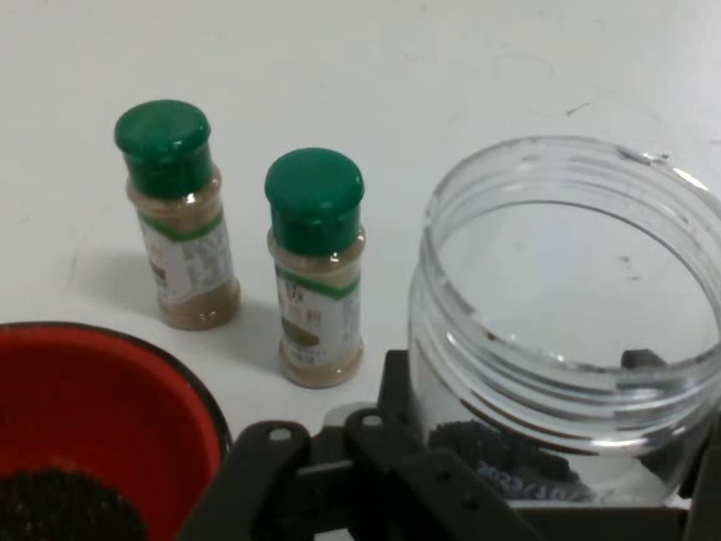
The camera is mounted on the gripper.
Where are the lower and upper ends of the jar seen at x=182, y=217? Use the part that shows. x=207, y=328 and x=155, y=100
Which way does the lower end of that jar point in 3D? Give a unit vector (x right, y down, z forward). (0.01, 0.75, 0.66)
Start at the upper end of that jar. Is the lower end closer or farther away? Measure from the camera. farther away
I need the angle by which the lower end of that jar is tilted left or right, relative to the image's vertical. right by 13°
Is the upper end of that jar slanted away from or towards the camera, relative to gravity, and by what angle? away by 2°
